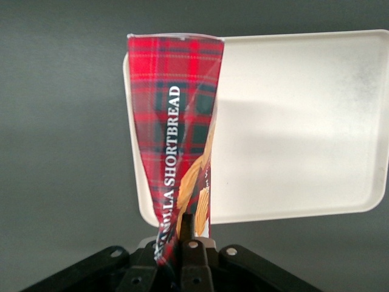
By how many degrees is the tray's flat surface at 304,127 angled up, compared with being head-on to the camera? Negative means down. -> -8
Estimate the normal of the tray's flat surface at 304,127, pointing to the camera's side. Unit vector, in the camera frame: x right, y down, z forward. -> (0.03, 0.19, -0.98)
